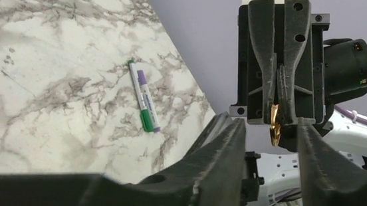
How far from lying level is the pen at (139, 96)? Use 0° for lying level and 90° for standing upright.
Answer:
0 degrees.
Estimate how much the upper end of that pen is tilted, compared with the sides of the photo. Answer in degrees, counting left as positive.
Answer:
15
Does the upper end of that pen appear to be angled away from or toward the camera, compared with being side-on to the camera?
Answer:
Away.
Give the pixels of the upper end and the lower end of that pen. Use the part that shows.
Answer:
(130, 59) and (149, 132)
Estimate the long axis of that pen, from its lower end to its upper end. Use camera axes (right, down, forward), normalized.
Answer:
x=-0.27, y=-0.92, z=0.27
